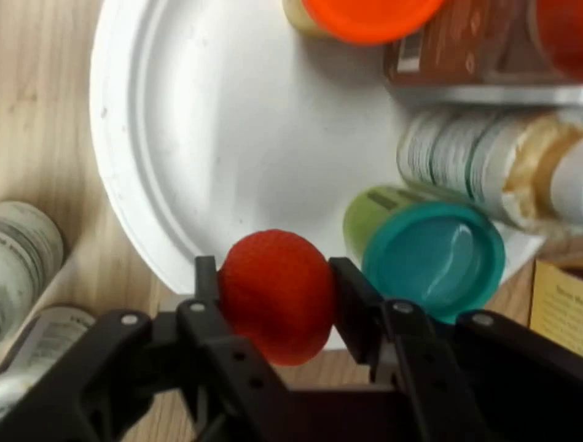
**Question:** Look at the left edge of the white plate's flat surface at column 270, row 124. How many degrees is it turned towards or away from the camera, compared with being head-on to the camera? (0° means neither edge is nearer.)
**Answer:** towards the camera by 11°

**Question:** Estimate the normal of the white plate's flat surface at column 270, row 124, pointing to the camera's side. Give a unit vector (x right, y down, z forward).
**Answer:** [0.24, 0.28, -0.93]

